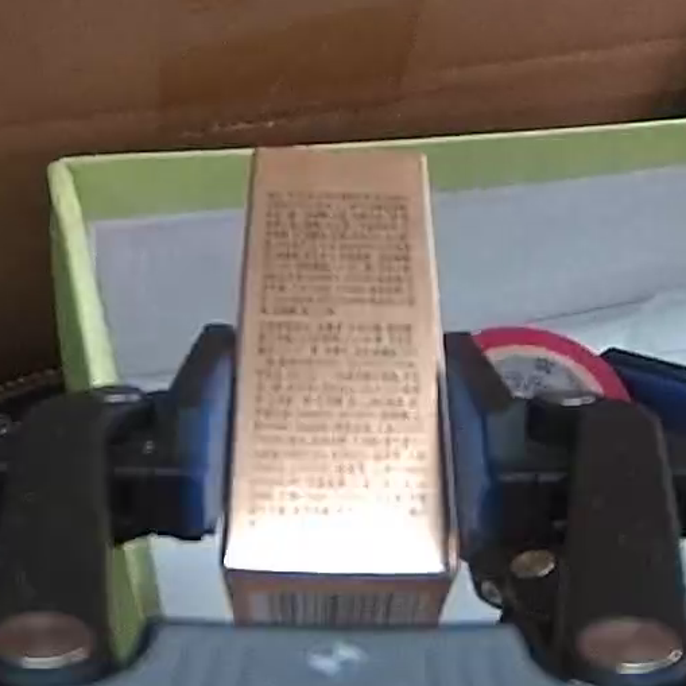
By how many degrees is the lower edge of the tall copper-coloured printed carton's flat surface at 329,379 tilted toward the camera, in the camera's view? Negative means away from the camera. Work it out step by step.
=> Normal (right, down, forward): (0.01, -0.65, -0.76)
Result: 38
